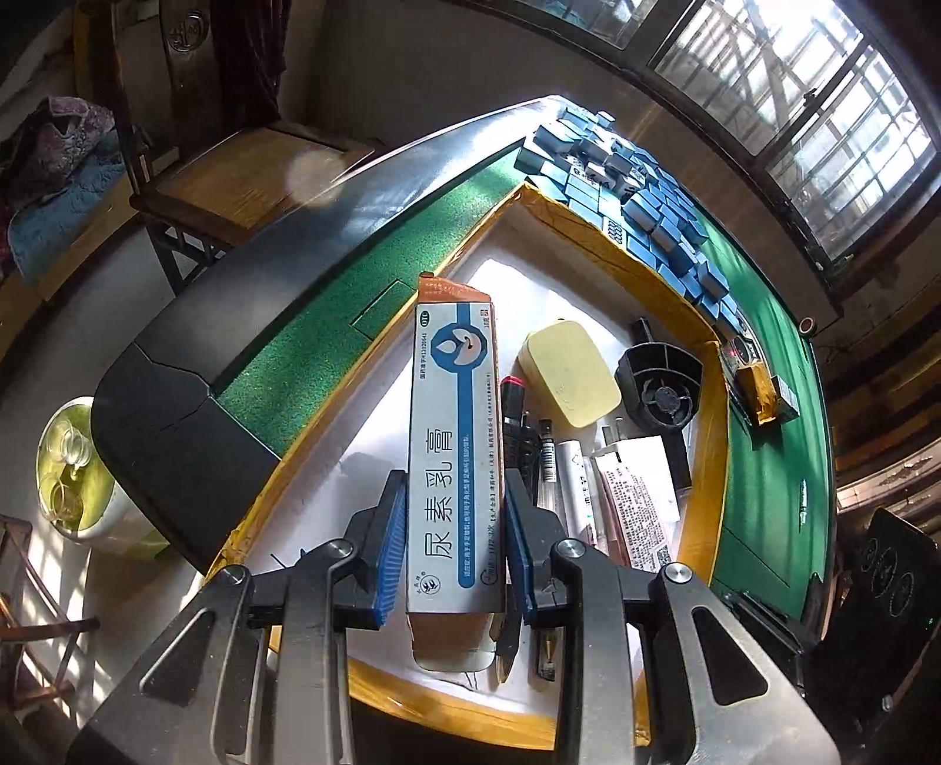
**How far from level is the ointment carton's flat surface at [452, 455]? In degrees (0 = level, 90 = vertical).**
17 degrees

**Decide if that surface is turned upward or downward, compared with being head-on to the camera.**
up

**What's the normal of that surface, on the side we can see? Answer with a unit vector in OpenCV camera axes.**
[0.03, -0.42, -0.90]

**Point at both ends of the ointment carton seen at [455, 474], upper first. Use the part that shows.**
[451, 275] and [458, 671]

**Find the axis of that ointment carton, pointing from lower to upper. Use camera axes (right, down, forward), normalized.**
[-0.04, -0.91, 0.42]

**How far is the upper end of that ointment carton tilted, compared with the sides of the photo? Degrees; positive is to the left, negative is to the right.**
1

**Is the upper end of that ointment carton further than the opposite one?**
yes

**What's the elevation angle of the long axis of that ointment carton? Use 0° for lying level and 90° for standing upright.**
1 degree

